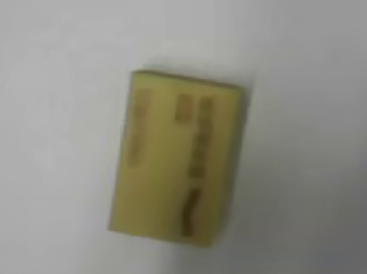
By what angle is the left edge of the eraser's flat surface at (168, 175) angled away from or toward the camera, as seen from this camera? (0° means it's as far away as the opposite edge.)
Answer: 12 deg away
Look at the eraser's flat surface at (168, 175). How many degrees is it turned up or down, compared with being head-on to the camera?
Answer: 7 deg down
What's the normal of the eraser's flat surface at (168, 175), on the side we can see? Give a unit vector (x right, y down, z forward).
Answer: [-0.20, 0.08, -0.98]
